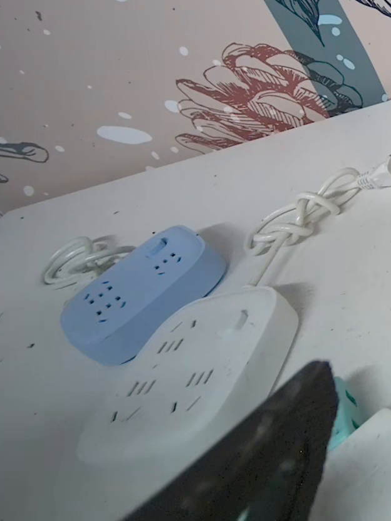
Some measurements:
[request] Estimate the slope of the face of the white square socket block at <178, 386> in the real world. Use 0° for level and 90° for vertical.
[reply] 1°.
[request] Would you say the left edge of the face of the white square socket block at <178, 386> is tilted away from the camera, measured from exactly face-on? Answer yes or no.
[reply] Yes.
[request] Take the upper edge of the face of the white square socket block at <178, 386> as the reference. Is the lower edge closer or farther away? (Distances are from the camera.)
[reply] Closer.
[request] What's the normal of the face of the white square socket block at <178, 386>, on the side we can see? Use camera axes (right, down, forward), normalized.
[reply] x=-0.62, y=-0.65, z=-0.44
